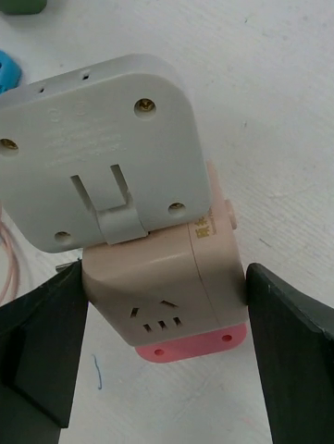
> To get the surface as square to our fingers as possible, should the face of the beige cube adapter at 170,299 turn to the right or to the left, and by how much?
Turn it 4 deg to the left.
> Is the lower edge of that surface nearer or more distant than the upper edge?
More distant.
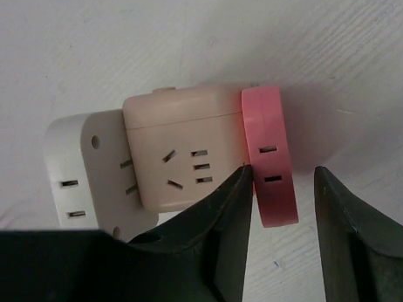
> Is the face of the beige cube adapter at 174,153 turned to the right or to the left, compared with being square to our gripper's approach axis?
To the left.
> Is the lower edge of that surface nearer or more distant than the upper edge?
More distant.
